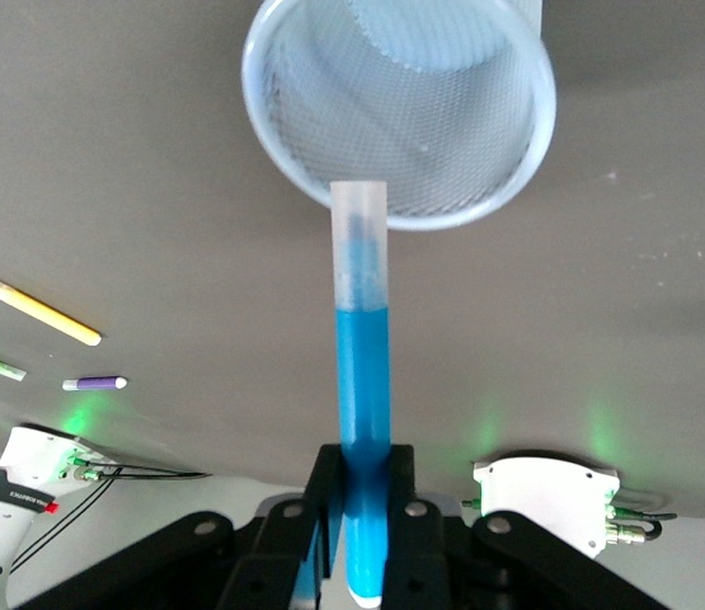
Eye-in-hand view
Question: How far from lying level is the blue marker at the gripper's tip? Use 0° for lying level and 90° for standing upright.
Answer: 48°

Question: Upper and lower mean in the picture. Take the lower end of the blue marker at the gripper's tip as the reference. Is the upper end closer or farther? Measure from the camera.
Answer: closer

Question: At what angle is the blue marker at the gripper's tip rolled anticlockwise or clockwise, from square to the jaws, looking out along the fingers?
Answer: 0°

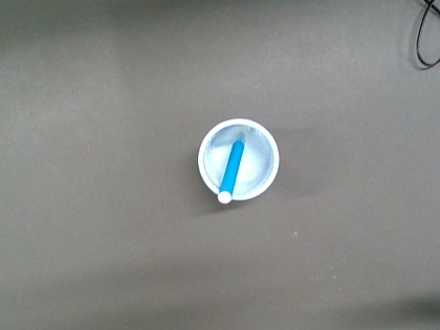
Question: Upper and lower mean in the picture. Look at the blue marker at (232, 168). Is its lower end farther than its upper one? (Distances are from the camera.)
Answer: no

